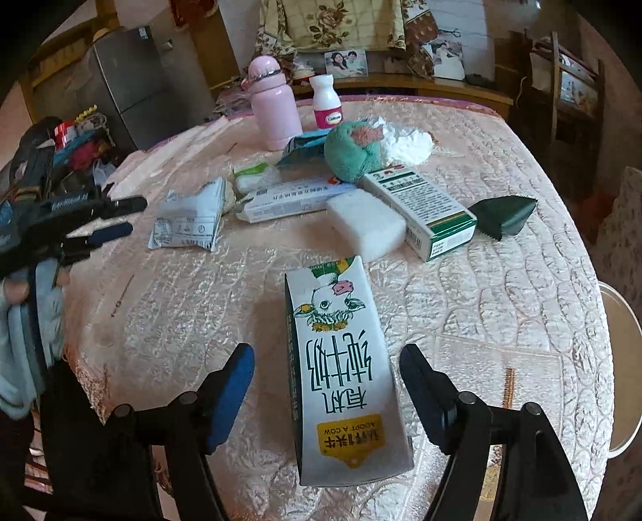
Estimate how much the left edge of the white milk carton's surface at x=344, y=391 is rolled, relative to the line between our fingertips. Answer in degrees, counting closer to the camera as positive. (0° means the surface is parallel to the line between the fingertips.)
-12

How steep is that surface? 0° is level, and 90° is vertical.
2°

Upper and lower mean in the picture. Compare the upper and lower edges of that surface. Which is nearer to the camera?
Lower

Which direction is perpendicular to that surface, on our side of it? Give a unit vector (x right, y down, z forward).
(-0.20, -0.67, -0.71)

